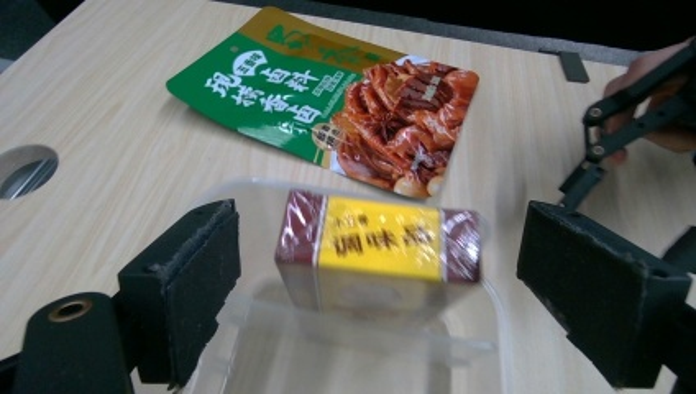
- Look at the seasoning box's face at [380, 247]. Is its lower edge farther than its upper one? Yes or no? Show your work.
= Normal (right, down, forward): x=0.00, y=-0.44, z=-0.90
Result: No.
